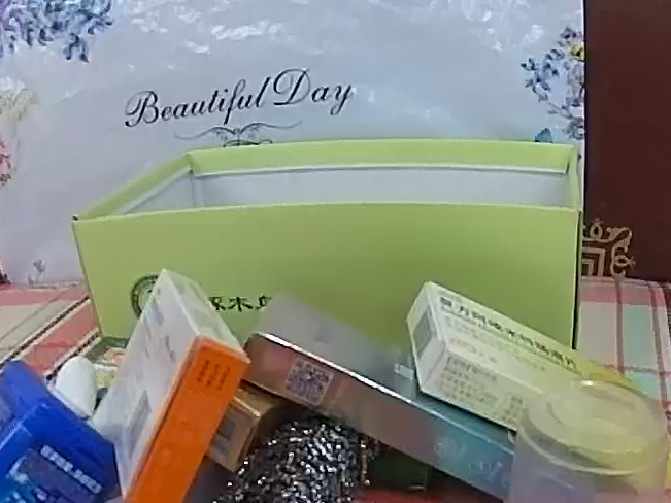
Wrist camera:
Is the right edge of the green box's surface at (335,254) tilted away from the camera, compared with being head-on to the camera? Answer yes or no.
no

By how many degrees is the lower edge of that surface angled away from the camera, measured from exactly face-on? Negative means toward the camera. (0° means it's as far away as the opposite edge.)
22

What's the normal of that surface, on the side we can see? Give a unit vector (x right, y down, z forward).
(-0.26, 0.36, -0.90)

